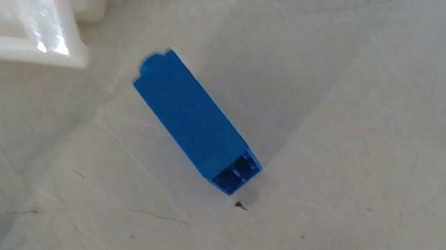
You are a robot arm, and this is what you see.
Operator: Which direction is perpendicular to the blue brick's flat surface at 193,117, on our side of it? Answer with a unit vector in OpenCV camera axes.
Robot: x=-0.20, y=-0.28, z=-0.94
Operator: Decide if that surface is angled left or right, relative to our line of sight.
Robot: Left
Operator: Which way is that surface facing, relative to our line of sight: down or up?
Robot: Up
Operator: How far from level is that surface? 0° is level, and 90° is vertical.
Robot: 1 deg
